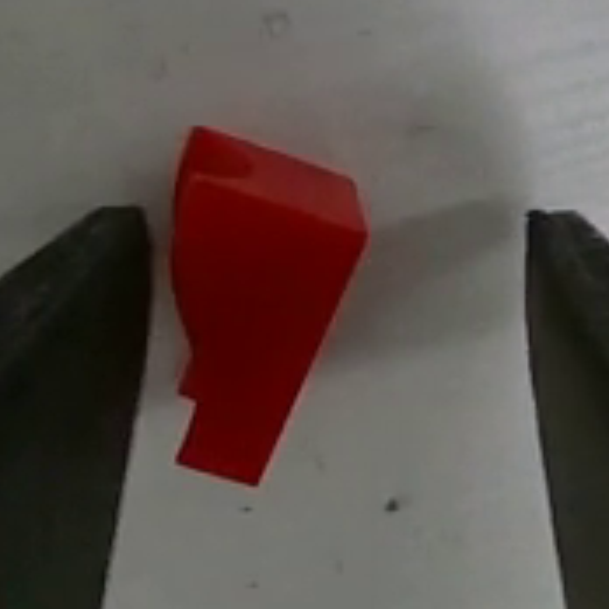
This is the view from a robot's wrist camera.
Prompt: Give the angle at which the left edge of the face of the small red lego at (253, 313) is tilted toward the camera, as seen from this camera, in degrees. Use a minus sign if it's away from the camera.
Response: -3

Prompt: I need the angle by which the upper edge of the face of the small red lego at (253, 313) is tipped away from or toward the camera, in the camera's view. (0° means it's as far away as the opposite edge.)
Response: 31° toward

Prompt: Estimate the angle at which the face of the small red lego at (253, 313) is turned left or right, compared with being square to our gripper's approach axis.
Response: 3° right

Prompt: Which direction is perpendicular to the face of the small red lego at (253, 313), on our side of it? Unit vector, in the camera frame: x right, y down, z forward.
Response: [-0.01, 0.51, -0.86]

